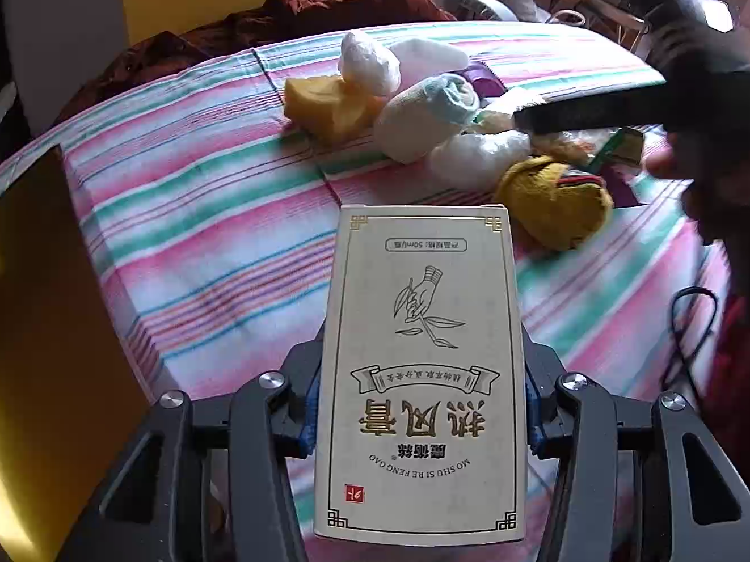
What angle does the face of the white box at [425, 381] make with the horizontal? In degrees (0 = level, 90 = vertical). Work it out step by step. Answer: Normal (right, down, forward): [-0.12, -0.42, -0.90]
Up: [0.04, -0.49, -0.87]
Result: 10°
